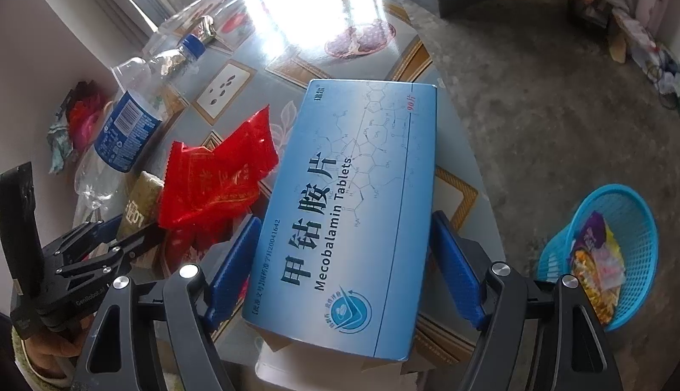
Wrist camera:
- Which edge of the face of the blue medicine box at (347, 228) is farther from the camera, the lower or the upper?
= the upper edge
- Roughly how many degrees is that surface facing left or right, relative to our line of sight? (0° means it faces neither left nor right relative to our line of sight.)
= left by 11°
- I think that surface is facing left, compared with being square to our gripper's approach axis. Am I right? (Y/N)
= Y
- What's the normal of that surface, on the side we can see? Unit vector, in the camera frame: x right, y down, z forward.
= (-0.21, -0.34, -0.92)
